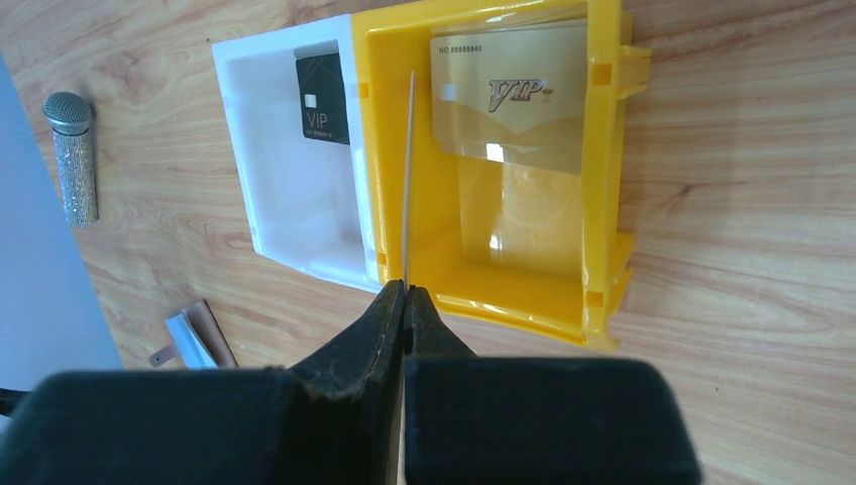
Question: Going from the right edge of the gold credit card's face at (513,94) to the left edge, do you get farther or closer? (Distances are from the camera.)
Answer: Farther.

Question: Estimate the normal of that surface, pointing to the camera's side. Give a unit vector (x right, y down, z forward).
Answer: [-0.55, 0.33, -0.77]

